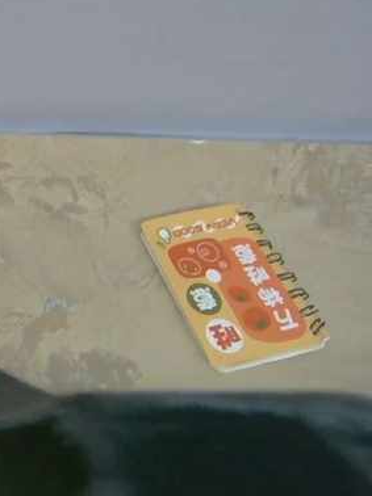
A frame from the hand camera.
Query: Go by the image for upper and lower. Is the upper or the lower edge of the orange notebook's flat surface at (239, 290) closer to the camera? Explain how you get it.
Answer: Normal (right, down, forward): [0.45, -0.40, -0.80]
Result: The lower edge.
